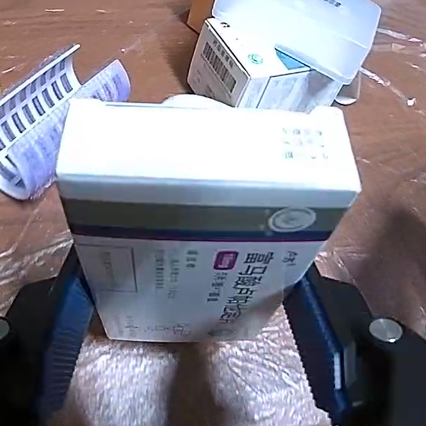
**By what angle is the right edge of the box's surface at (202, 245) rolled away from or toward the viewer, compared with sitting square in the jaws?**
Toward by 2°.

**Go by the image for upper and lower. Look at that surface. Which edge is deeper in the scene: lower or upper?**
Lower.

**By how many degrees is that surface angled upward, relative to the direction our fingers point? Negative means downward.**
-34

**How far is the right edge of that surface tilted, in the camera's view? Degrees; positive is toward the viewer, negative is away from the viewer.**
0

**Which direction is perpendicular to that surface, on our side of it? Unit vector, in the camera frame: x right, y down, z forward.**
x=0.01, y=0.85, z=-0.52

